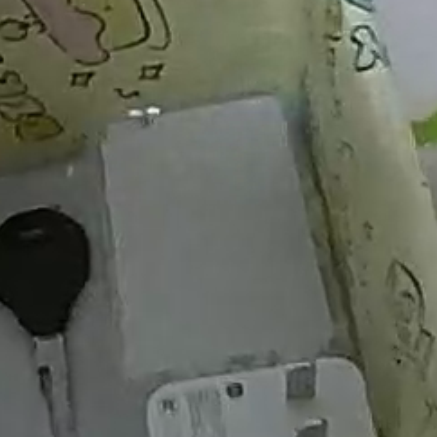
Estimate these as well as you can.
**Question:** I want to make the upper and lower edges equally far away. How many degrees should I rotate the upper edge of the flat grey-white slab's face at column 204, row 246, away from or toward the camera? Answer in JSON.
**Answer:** {"turn": "toward", "degrees": 29}

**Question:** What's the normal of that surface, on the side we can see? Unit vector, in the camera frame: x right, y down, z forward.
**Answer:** [-0.07, -0.50, -0.86]

